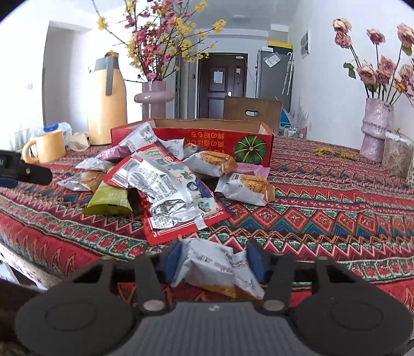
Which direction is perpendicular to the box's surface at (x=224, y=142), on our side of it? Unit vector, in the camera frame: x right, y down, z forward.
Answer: [-0.17, 0.40, -0.90]
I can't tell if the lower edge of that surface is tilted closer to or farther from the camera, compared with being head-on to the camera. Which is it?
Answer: farther
